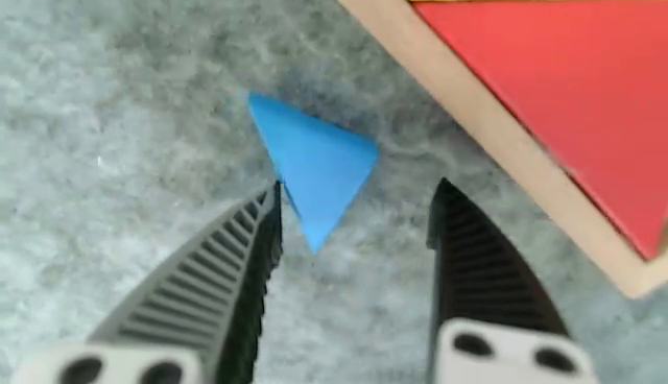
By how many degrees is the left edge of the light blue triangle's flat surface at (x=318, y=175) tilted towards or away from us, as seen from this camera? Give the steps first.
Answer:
Normal (right, down, forward): [0.07, 0.36, -0.93]
Result: 3° towards
